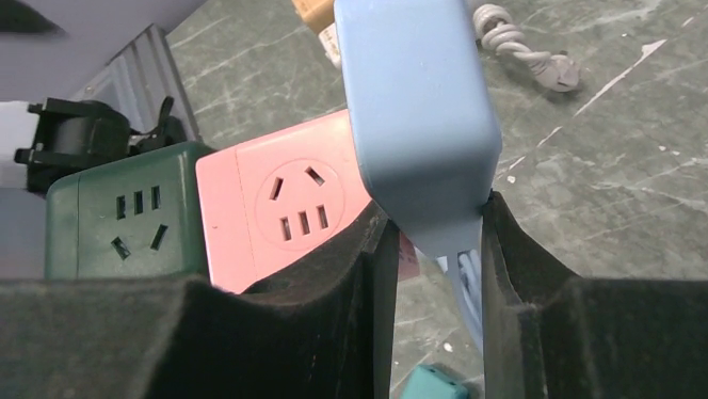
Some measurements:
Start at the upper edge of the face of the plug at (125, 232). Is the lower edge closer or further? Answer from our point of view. closer
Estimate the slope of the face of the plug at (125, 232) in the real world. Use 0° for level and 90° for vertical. 17 deg
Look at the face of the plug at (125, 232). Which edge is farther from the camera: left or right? left
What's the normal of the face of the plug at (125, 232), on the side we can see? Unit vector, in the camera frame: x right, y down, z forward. (-0.30, -0.17, -0.94)
